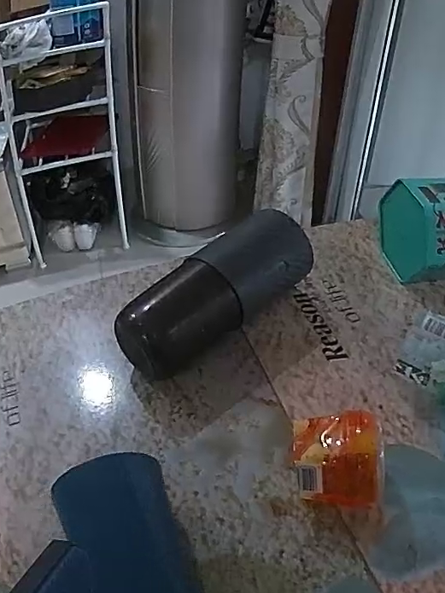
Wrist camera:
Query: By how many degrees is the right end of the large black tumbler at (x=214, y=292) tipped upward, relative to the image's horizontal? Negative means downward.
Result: 38
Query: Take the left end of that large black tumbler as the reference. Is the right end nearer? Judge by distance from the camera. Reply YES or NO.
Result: NO
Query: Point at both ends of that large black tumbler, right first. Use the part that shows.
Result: (x=301, y=228) and (x=129, y=360)
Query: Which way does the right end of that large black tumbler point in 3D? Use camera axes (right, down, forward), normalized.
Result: (0.71, -0.56, 0.43)
